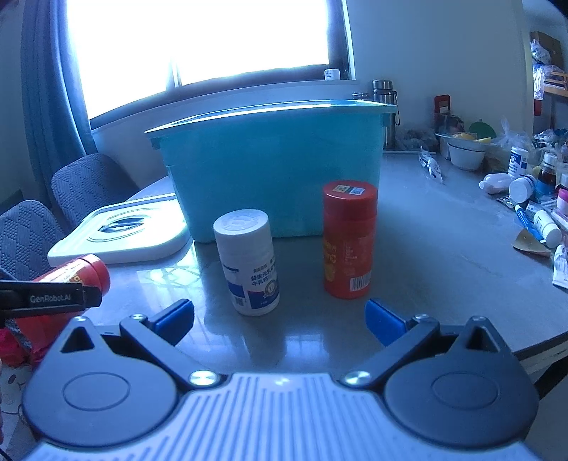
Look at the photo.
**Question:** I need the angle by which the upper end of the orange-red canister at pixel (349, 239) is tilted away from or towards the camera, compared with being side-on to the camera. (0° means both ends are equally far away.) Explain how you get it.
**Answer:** Ends: upper (351, 180); lower (345, 299)
Axis, lower to upper (right, down, forward): [-0.07, -0.90, -0.43]
Result: 29° towards.

